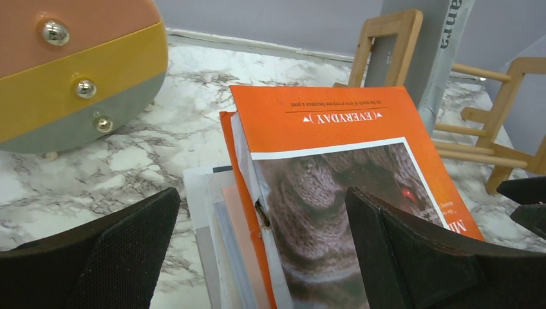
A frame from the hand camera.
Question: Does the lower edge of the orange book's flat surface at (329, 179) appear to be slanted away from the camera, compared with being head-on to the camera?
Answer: no

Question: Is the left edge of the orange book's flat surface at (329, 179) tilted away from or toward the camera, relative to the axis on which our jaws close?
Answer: toward

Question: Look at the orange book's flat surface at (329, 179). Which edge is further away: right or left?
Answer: right

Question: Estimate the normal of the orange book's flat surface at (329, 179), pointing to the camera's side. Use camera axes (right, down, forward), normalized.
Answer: [0.40, -0.40, -0.82]

